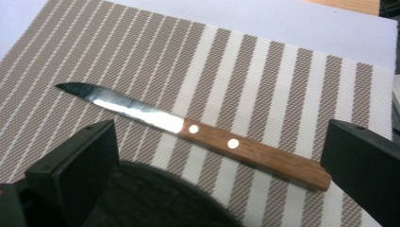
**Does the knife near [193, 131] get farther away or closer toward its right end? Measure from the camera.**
Closer

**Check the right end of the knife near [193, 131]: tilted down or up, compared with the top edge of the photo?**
Down

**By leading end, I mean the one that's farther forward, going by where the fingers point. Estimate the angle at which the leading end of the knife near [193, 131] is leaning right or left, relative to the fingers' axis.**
Left by 71 degrees

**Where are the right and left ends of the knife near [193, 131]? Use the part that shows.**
[330, 180] and [57, 81]

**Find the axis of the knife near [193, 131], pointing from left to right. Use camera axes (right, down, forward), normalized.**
[0.92, 0.31, -0.23]

